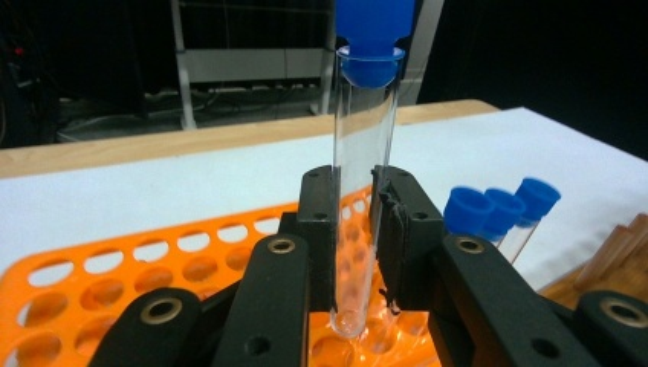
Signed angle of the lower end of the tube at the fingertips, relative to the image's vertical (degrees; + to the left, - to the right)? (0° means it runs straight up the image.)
4
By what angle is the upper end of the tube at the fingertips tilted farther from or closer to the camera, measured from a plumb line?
farther from the camera by 1 degree
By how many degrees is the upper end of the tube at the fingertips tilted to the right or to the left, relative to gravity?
to the left by 7 degrees
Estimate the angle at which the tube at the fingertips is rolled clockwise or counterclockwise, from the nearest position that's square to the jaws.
0 degrees
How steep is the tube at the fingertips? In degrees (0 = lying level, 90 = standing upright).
83 degrees
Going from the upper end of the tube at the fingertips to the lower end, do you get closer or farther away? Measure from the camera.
farther away
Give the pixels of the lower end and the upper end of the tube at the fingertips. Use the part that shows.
(348, 337) and (368, 48)
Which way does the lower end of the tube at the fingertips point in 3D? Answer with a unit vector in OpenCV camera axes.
[0.00, 0.85, 0.52]
